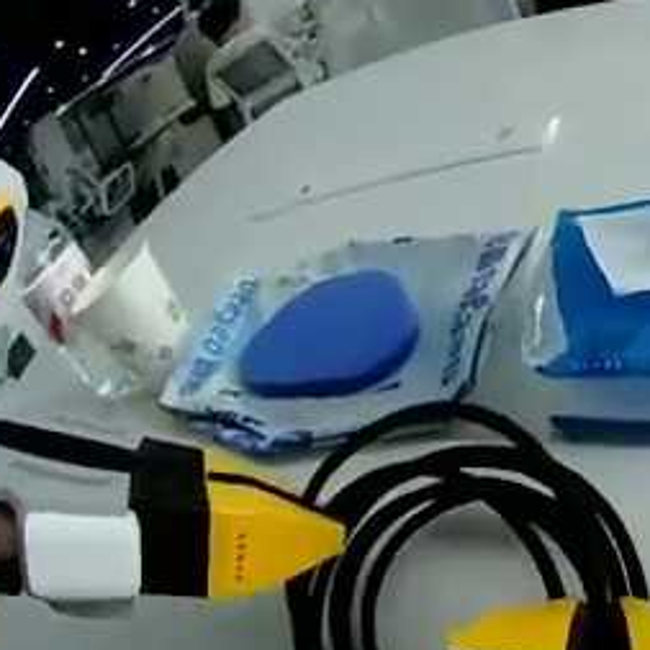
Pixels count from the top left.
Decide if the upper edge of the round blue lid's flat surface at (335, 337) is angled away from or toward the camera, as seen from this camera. away
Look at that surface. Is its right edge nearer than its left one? yep
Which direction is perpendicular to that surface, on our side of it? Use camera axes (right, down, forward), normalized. x=-0.51, y=-0.69, z=-0.52
